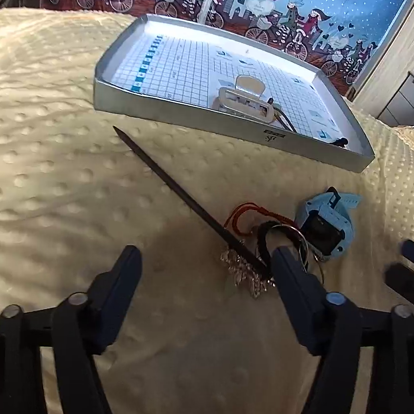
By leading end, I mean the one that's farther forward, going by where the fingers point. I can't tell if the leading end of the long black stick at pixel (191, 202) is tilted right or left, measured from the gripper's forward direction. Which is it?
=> left
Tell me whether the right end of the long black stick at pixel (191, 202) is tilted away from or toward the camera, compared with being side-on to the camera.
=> toward
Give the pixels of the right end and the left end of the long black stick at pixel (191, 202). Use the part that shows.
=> (270, 276) and (113, 126)
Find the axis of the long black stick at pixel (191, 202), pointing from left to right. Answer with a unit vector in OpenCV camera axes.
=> x=0.72, y=0.68, z=-0.14
